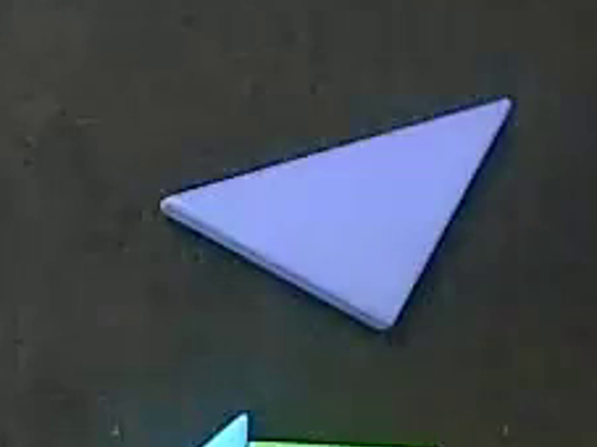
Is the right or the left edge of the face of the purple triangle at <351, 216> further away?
The right edge.
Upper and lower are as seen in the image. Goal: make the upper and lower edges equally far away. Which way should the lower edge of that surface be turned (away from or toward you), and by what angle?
Turn it away from me by 12°.
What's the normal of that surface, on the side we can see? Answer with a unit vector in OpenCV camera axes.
[0.15, -0.20, -0.97]
